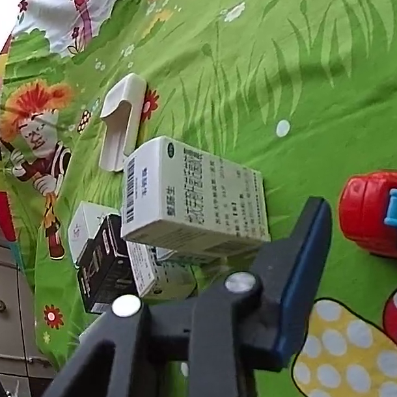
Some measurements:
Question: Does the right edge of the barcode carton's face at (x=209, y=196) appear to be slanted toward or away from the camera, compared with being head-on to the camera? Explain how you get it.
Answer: Normal (right, down, forward): [0.60, -0.29, -0.75]
Result: Away from the camera.

